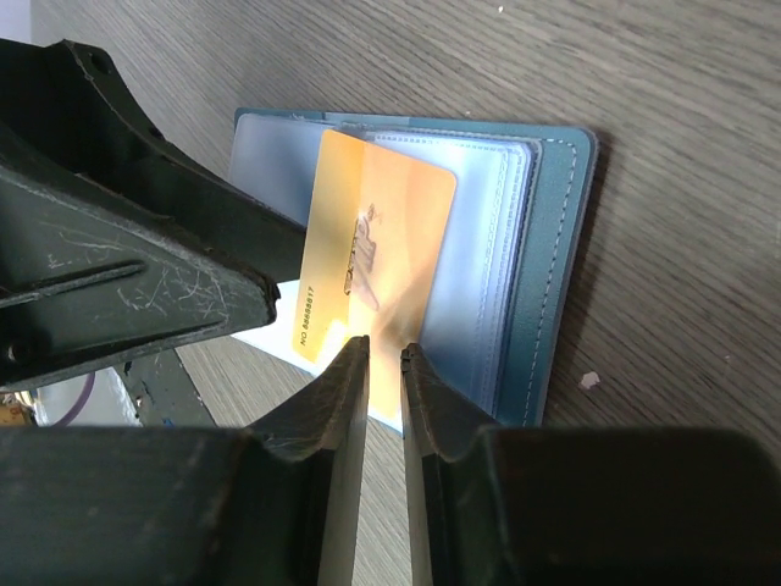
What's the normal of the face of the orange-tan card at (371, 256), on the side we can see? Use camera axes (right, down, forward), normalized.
x=-0.61, y=0.18, z=-0.77

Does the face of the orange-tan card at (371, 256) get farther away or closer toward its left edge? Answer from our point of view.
Farther away

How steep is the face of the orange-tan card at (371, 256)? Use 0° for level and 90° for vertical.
7 degrees

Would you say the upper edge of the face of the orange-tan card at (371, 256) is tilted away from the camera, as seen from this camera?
No

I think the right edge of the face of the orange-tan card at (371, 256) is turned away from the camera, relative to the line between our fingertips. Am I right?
No

